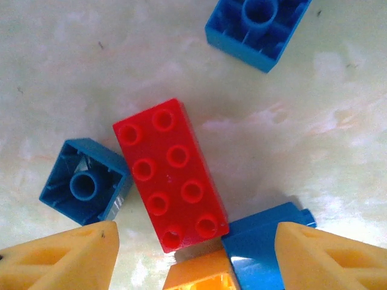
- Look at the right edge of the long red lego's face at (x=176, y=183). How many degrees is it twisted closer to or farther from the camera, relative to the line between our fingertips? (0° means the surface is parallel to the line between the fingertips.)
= 2° closer to the camera
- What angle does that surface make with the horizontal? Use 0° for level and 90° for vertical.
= 4°
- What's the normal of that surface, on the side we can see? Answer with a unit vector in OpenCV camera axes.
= x=-0.05, y=0.07, z=-1.00
